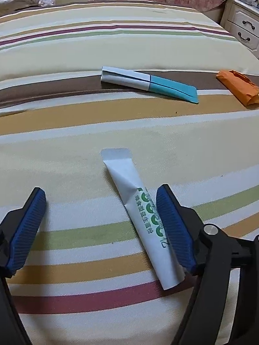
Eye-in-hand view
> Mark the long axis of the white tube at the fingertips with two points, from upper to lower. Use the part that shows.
(111, 145) and (174, 287)
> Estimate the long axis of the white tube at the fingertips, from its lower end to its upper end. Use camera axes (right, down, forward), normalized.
(-0.40, -0.85, 0.35)
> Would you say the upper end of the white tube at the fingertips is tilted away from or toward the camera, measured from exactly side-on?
away
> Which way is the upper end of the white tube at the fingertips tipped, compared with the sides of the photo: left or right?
left
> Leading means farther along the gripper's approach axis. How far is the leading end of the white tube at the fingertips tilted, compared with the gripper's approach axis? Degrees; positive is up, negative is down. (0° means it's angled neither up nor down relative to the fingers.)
40
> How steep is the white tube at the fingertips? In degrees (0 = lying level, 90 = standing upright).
1°
